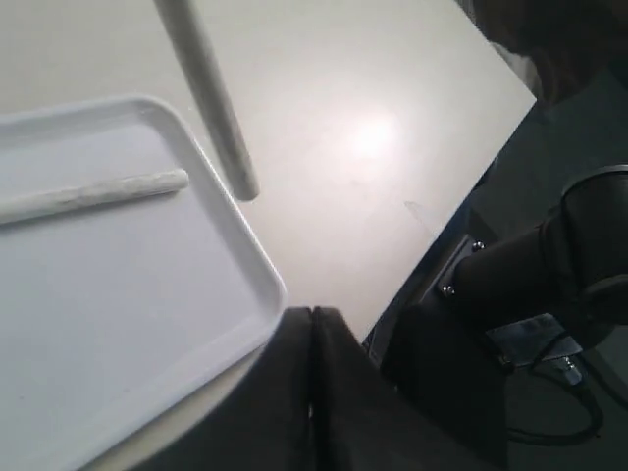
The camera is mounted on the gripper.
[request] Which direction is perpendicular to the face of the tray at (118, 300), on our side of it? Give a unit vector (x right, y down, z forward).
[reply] [0.51, -0.40, -0.76]
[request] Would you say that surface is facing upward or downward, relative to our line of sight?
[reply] Upward
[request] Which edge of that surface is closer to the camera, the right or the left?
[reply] The left edge
